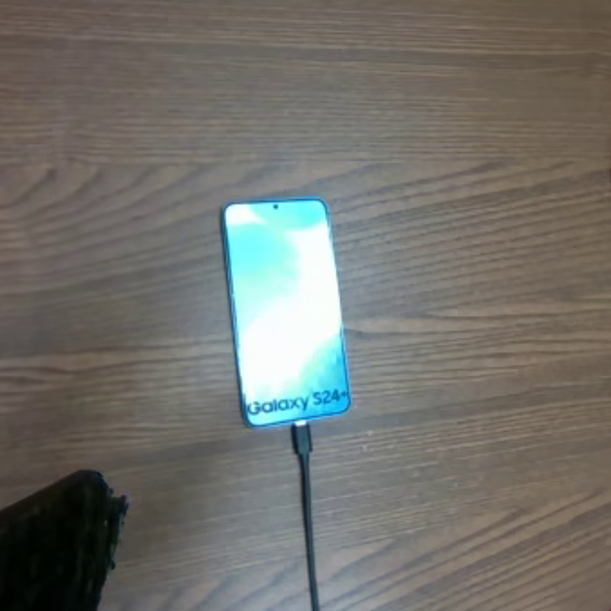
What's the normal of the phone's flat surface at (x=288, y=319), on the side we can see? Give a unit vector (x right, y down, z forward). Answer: [0.16, -0.08, -0.98]
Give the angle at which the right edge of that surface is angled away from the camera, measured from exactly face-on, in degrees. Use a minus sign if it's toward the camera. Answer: 8
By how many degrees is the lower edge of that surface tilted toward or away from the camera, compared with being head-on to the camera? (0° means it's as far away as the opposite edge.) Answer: 3° toward the camera
